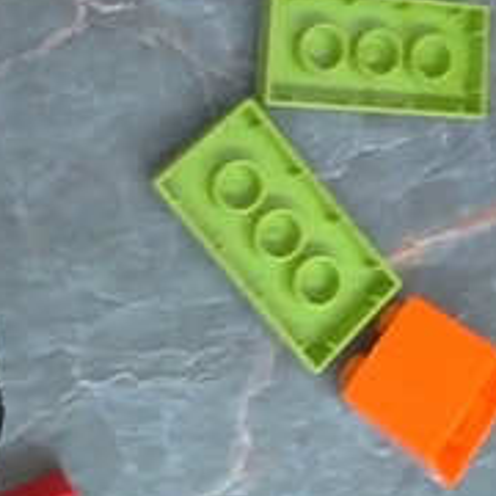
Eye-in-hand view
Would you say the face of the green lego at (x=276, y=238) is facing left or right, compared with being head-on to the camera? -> right
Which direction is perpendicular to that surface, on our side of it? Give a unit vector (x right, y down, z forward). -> x=0.30, y=0.08, z=-0.95
